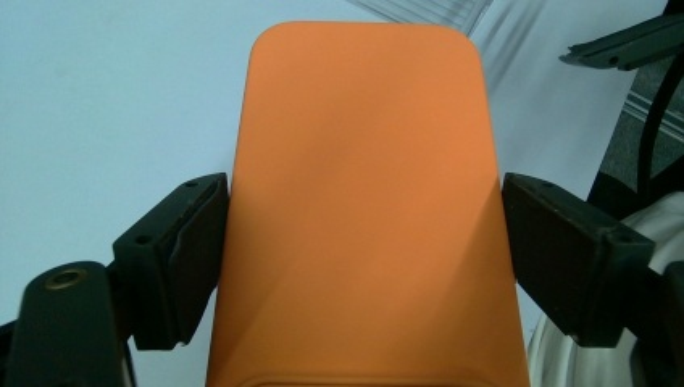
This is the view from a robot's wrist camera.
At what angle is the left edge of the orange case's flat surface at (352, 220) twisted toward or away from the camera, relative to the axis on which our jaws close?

Toward by 2 degrees.

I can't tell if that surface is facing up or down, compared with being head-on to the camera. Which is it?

Up.

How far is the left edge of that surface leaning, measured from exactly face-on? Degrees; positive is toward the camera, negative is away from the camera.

4

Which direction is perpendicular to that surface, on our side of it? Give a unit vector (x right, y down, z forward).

[0.04, -0.33, -0.94]

